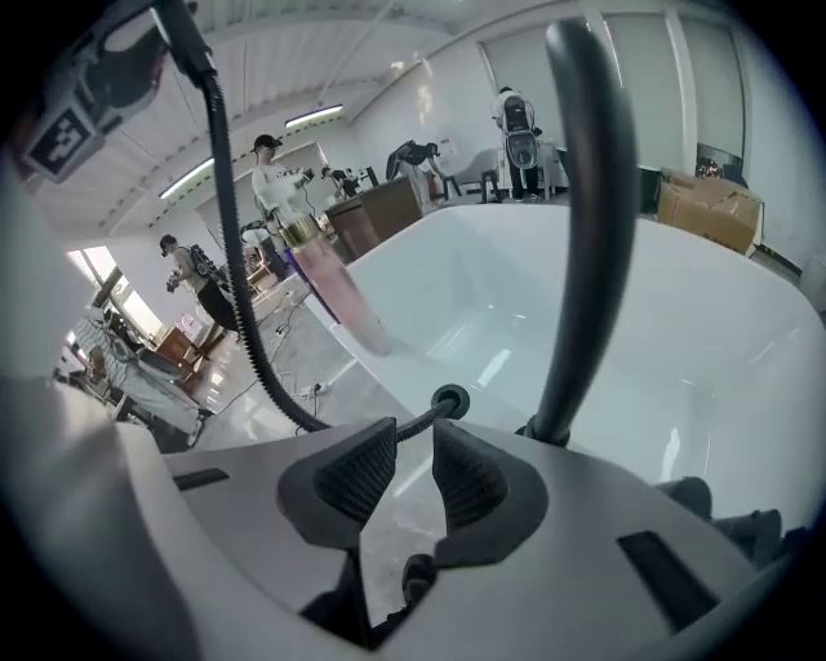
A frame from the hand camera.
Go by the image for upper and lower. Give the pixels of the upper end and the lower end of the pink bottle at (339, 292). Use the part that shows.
(292, 222) and (386, 355)
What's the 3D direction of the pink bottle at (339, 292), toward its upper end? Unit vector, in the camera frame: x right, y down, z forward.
[-0.36, -0.67, -0.65]
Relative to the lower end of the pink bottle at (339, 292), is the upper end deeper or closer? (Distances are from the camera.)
Closer
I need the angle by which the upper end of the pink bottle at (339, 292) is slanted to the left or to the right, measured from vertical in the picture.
35 degrees to the left
